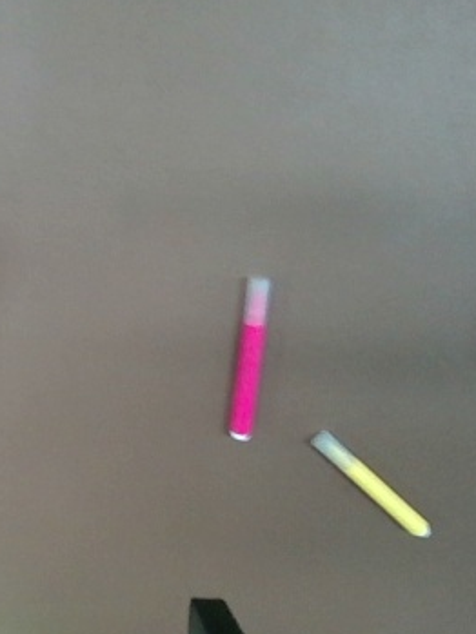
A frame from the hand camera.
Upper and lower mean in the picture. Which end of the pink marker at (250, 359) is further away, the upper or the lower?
the lower end
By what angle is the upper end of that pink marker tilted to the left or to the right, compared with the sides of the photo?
7 degrees to the right
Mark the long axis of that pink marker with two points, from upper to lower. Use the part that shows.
(259, 278) and (239, 440)
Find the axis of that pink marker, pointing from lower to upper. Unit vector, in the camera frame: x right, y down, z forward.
x=0.10, y=-0.97, z=-0.21
